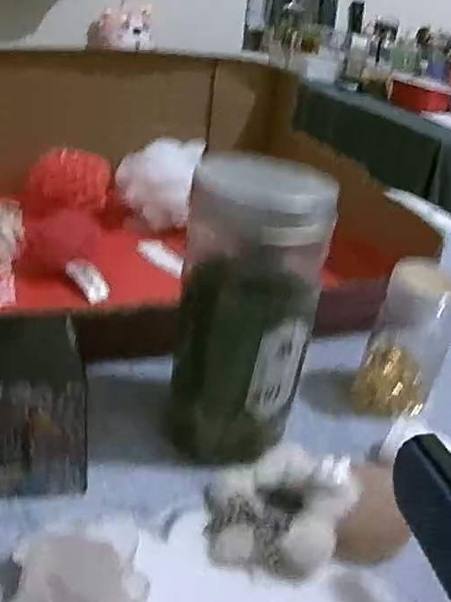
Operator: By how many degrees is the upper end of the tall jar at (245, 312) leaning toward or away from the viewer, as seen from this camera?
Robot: Toward by 30°
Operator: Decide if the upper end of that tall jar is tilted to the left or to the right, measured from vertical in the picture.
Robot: Right
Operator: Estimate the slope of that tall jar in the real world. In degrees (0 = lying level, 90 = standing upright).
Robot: 87°
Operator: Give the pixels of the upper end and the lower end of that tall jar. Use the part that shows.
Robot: (276, 159) and (211, 463)
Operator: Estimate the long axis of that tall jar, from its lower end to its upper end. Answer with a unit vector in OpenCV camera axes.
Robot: [0.17, -0.87, -0.46]
